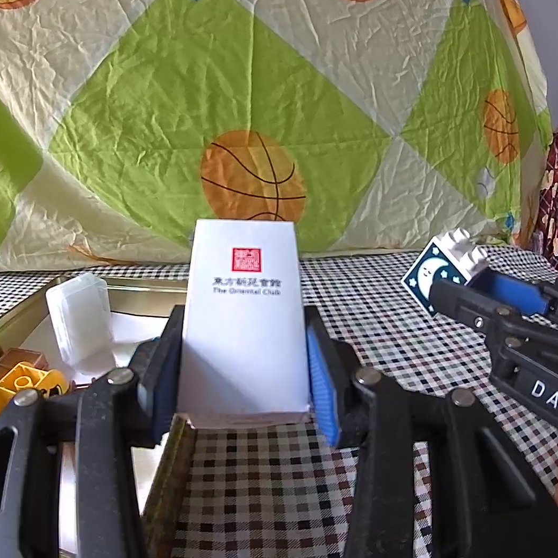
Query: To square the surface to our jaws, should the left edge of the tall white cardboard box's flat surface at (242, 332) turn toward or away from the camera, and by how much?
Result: turn it 2 degrees away from the camera
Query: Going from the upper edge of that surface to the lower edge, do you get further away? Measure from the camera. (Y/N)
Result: N
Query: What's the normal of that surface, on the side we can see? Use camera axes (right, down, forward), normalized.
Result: x=0.13, y=-0.48, z=-0.87
